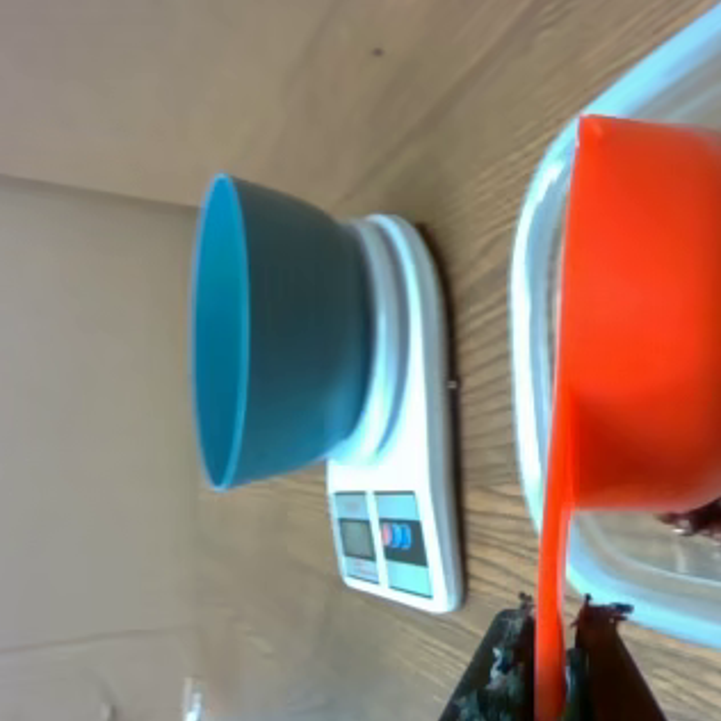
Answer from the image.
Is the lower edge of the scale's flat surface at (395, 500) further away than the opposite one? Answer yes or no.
yes

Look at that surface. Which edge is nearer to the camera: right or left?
the right edge

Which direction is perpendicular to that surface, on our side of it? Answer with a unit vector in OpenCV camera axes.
x=-0.93, y=0.08, z=-0.35

